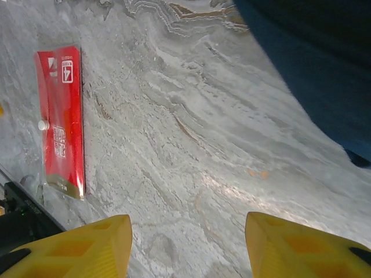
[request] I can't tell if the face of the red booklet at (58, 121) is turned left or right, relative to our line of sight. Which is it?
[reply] Left
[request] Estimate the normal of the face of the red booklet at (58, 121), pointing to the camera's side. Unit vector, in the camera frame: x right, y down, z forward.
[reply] [-0.58, 0.10, -0.81]
